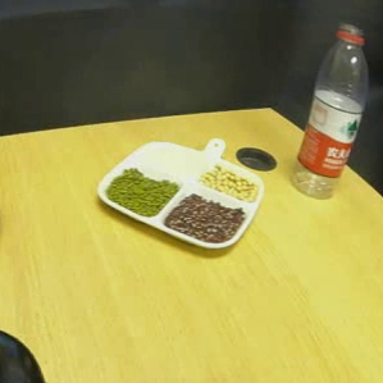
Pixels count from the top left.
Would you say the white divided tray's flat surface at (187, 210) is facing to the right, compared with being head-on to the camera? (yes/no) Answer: yes
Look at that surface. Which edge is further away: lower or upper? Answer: the upper edge
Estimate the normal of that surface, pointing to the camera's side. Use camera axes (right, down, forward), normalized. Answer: [0.15, -0.79, -0.59]
